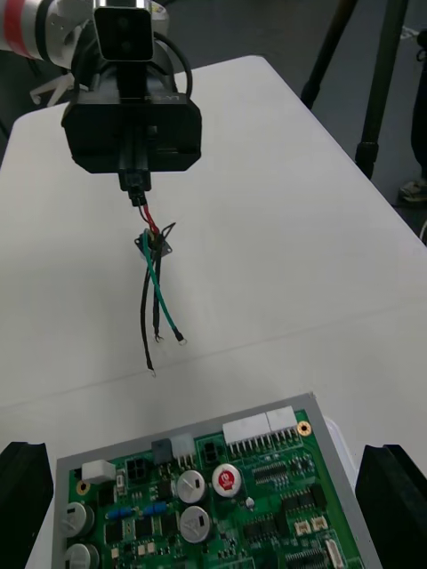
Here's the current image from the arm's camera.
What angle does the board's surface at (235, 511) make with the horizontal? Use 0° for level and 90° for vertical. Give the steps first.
Normal (right, down, forward): [-0.14, -0.57, -0.81]
Up: [-0.14, -0.61, -0.78]
Result: 3 degrees
